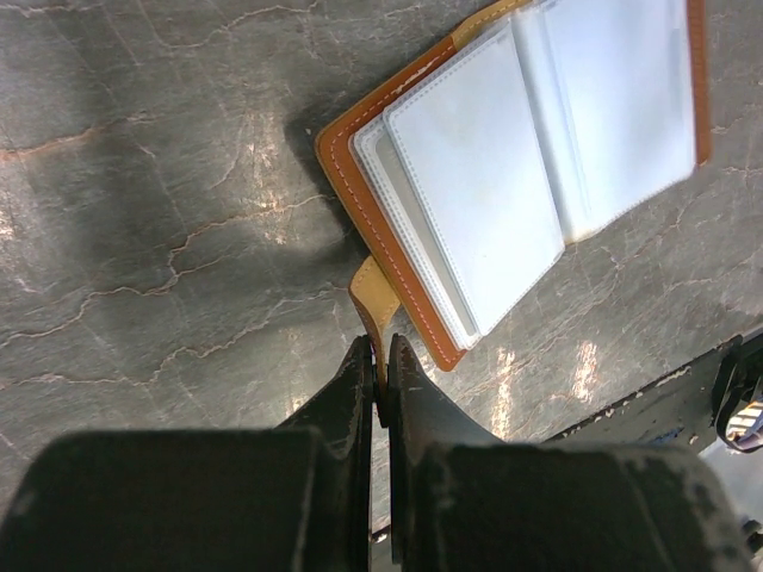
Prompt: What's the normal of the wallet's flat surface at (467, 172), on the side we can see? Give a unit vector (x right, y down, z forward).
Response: x=0.51, y=0.29, z=-0.81

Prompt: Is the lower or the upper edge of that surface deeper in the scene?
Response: Lower

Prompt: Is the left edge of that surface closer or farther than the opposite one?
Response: Closer

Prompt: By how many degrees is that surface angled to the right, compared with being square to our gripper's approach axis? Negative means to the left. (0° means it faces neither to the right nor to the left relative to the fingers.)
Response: 35

